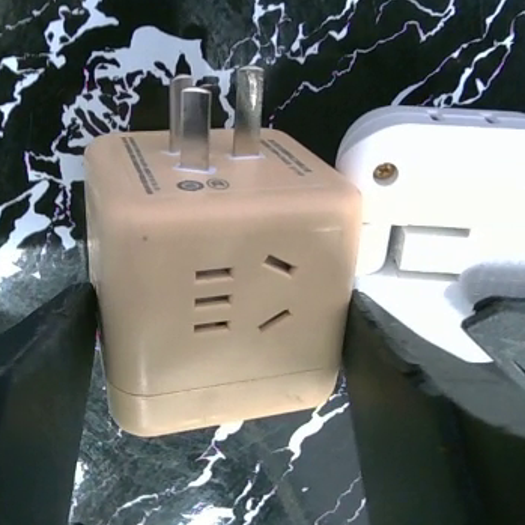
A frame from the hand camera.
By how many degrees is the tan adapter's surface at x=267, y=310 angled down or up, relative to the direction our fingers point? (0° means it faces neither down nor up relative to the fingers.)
26° up
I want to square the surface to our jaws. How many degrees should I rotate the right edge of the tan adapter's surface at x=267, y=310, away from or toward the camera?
turn it 15° toward the camera
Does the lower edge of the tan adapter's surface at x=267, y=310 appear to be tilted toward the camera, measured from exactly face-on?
no
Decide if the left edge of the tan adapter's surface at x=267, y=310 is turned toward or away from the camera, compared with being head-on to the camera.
toward
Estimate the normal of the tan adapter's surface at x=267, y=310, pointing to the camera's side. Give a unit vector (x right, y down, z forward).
[0.31, 0.43, -0.85]
